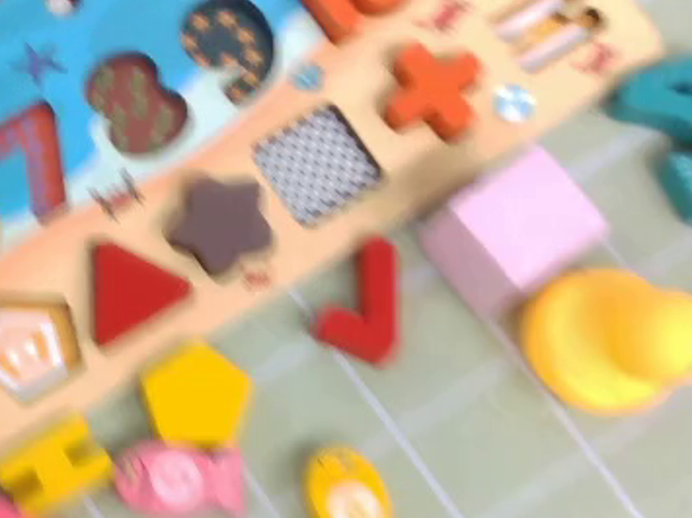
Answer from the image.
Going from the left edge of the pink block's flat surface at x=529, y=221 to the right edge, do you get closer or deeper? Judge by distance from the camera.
Deeper.
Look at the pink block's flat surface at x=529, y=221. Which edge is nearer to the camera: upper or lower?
The lower edge.
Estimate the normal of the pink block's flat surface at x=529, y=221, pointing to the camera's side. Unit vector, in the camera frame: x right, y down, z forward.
x=0.12, y=-0.31, z=-0.94
